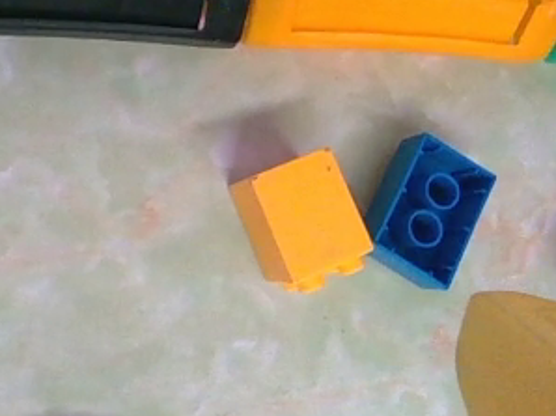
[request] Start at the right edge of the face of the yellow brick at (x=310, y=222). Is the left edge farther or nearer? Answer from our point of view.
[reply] Nearer
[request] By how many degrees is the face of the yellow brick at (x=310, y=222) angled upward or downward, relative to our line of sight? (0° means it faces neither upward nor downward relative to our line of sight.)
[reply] Up by 3°
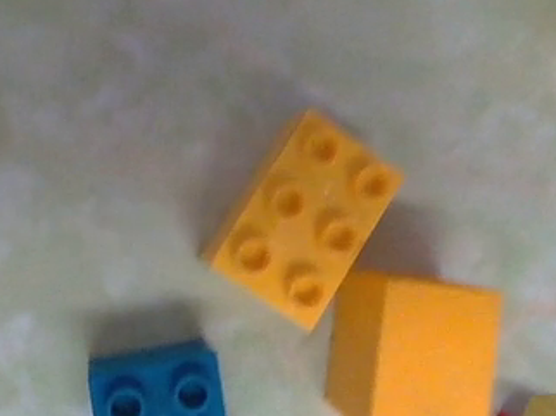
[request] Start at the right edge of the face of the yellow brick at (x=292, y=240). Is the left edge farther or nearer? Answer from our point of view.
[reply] Nearer
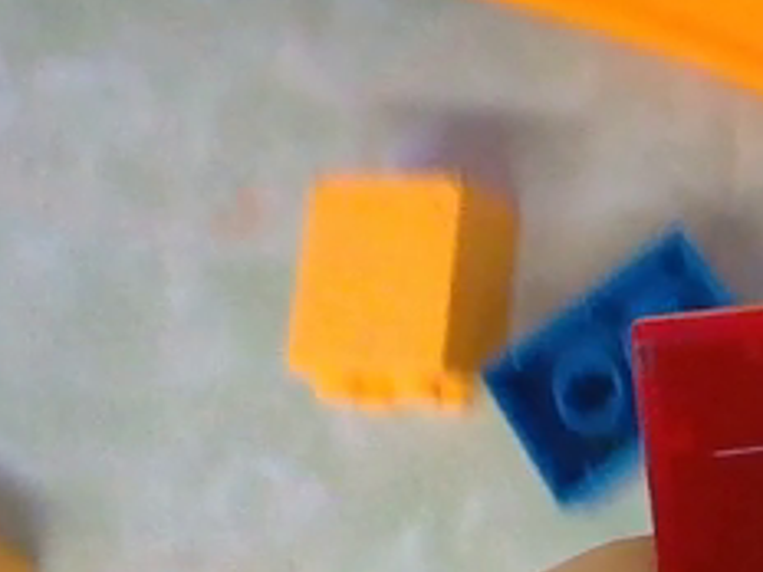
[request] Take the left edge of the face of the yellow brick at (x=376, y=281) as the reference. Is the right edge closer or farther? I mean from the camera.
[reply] Closer
